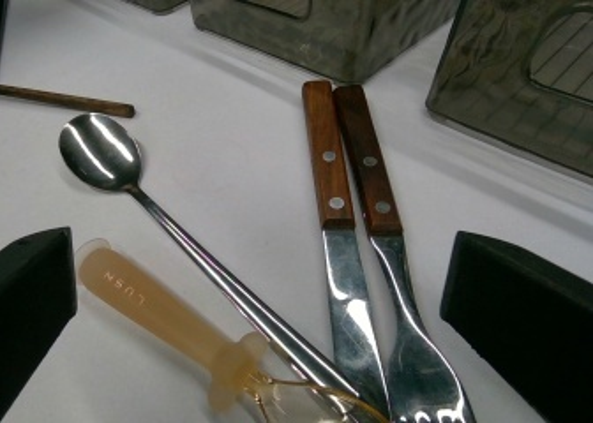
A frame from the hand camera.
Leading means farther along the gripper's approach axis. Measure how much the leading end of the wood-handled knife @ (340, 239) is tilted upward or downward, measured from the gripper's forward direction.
up by 37 degrees
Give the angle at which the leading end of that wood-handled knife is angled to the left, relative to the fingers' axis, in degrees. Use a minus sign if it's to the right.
-3
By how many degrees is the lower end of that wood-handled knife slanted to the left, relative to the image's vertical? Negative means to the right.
-9
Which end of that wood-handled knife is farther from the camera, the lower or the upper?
upper
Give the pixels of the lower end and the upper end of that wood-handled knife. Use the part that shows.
(366, 413) and (315, 80)
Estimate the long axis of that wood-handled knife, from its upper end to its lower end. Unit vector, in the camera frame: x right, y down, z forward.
(0.07, 0.82, -0.57)
